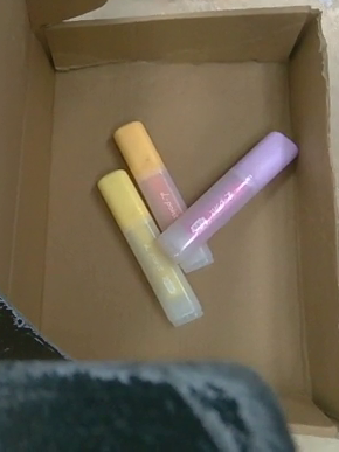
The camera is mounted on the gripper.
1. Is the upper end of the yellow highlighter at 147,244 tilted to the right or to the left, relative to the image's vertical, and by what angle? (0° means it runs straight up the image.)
28 deg left
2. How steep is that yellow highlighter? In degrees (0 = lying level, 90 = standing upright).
7 deg
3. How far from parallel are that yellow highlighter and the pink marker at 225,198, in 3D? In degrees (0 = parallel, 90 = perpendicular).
73 deg
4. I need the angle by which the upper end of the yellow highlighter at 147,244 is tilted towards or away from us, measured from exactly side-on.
6 deg away
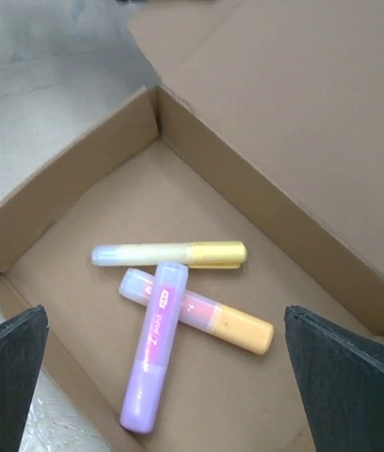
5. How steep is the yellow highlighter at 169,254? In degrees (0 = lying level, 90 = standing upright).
2 deg
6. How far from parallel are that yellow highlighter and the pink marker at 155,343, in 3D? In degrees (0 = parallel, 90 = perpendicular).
78 deg
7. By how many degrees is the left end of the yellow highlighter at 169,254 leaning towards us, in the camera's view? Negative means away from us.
-5
